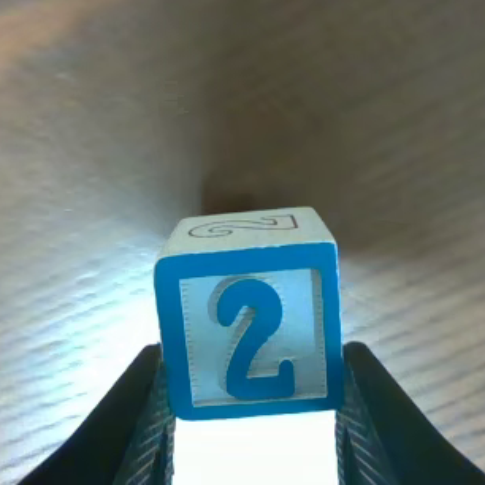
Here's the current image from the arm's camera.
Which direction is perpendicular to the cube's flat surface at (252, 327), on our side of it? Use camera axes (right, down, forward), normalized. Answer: [-0.04, 0.21, -0.98]
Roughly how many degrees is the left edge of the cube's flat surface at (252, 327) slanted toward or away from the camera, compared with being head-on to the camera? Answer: away by 1°
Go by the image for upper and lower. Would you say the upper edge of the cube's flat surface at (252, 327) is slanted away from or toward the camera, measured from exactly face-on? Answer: toward
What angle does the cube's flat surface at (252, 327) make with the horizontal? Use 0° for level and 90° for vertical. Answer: 4°
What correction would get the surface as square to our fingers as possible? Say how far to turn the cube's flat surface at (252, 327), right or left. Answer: turn it right by 2°
